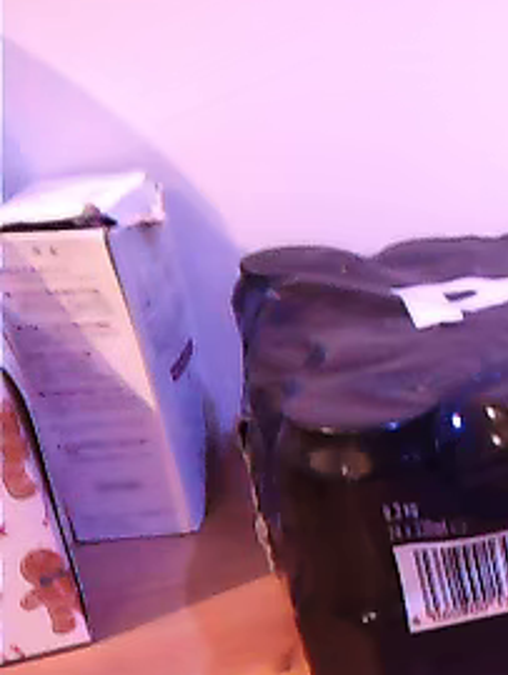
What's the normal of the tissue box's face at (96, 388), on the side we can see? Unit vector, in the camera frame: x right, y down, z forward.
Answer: [-0.10, 0.36, -0.93]
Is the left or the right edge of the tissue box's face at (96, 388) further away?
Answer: Left.
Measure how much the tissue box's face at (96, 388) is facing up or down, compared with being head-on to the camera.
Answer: 24° down.
